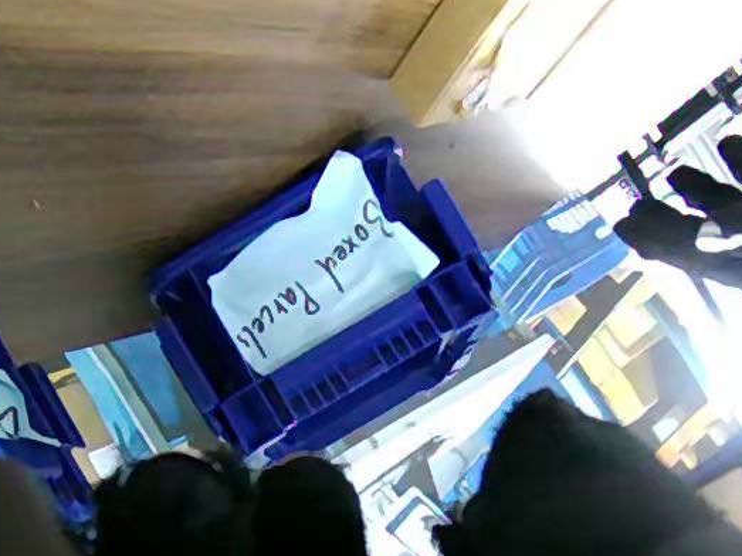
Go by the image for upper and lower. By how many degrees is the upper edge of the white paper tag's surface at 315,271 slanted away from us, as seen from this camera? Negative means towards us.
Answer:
8
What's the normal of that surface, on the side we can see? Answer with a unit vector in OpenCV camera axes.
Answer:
[0.01, -0.13, -0.99]
